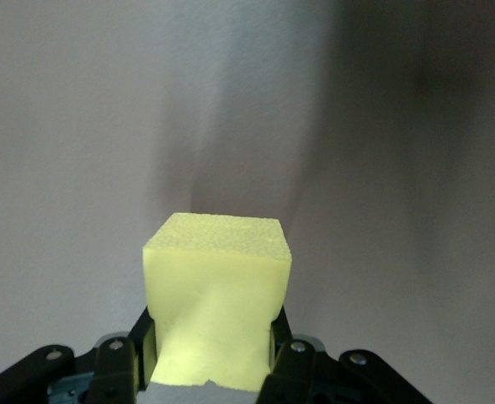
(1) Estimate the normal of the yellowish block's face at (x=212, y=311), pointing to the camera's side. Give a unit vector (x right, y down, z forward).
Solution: x=0.00, y=0.24, z=-0.97
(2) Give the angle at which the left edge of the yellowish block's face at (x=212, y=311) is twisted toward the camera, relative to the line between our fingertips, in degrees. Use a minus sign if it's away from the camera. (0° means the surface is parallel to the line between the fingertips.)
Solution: -2
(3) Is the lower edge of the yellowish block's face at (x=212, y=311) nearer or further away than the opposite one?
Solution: further away
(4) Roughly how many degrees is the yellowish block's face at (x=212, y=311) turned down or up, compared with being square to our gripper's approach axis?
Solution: down by 9 degrees
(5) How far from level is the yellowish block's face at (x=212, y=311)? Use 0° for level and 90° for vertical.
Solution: 7 degrees
